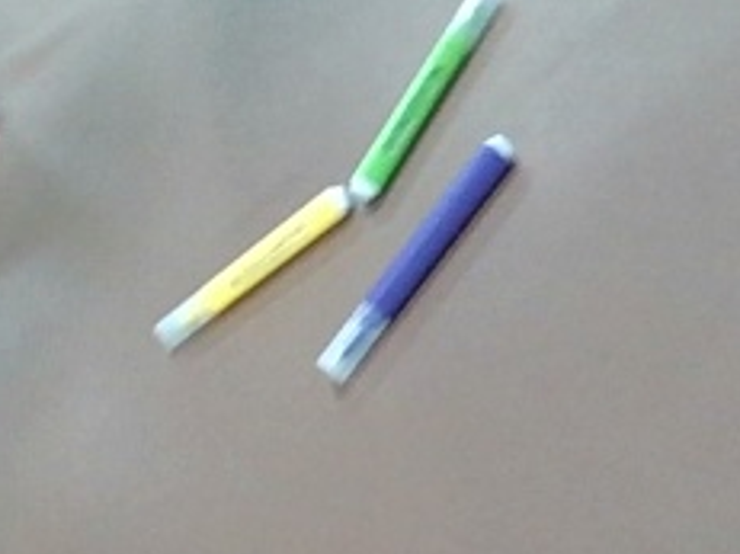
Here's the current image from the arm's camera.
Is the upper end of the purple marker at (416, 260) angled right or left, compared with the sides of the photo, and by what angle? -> right by 37 deg
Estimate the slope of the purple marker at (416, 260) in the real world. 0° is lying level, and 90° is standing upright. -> 1 deg
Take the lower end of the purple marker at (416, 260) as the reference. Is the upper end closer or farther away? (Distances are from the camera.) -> farther away
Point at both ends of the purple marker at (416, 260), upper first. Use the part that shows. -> (508, 140) and (327, 377)
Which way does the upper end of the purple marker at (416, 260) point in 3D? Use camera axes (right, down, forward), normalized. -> x=0.61, y=-0.78, z=0.12
